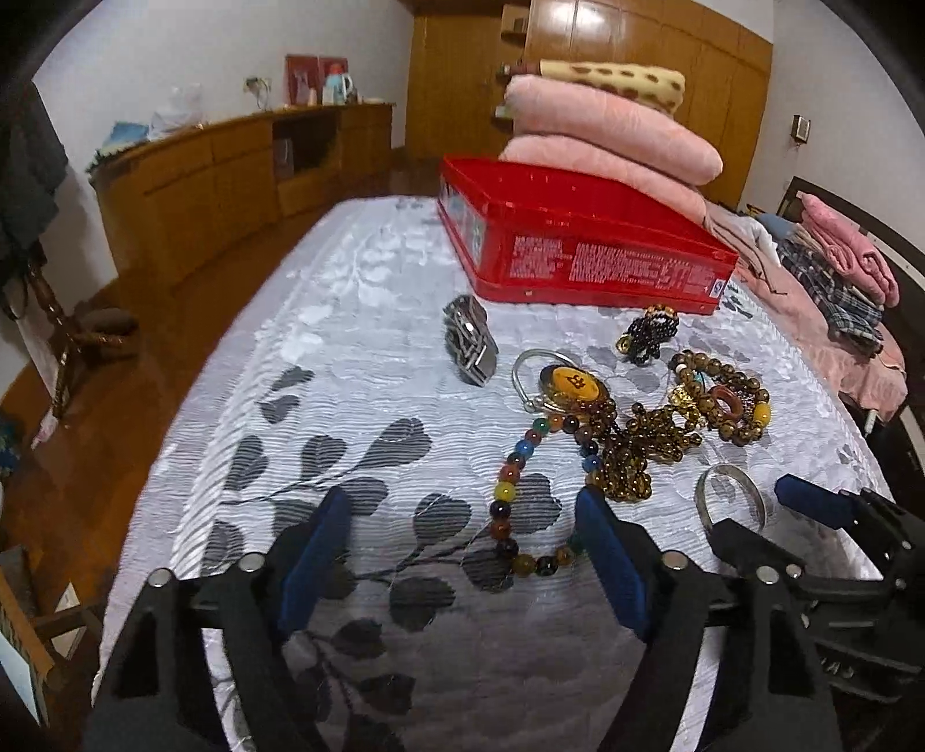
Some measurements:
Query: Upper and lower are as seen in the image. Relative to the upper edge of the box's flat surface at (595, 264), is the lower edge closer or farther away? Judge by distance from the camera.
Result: Farther away.
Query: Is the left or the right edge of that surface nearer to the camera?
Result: Left.
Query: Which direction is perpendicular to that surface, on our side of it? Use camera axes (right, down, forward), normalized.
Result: [0.18, 0.68, -0.71]
